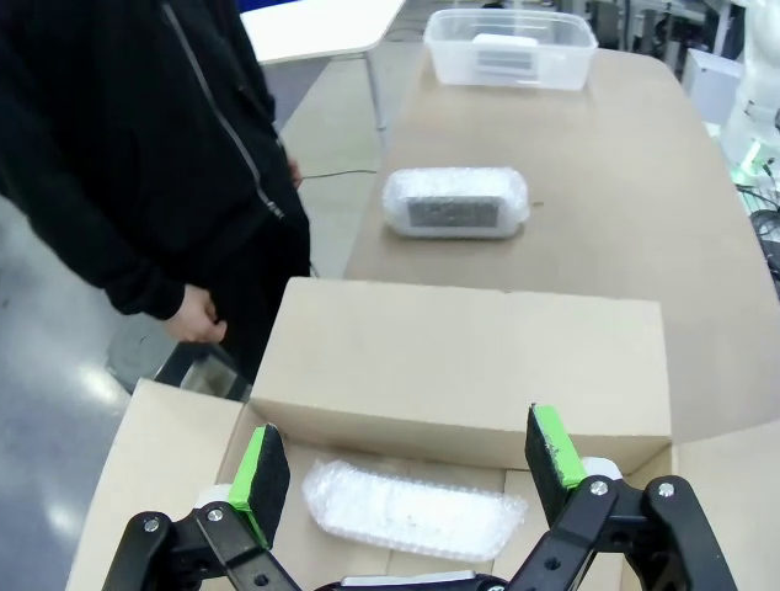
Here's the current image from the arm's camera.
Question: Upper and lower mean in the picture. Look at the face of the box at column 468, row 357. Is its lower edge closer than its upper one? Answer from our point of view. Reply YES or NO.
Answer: YES

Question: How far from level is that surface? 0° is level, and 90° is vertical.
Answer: 3 degrees

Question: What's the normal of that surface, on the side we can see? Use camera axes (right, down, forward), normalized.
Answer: (-0.15, -0.53, -0.83)

